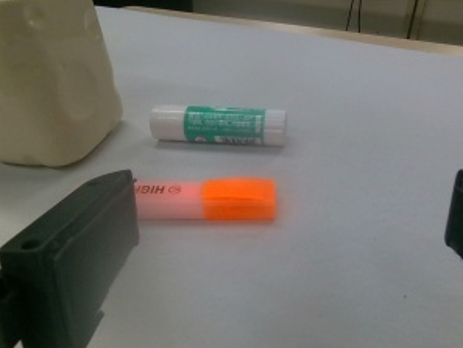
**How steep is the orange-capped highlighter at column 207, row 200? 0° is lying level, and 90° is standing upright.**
0 degrees

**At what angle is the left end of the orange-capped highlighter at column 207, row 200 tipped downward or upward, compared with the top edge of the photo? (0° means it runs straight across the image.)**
Downward by 1 degree

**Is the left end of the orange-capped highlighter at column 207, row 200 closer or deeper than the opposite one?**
Deeper

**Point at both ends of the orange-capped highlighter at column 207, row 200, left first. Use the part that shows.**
column 135, row 202 and column 275, row 199

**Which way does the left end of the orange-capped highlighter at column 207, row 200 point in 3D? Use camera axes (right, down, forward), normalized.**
[-0.99, 0.02, 0.12]

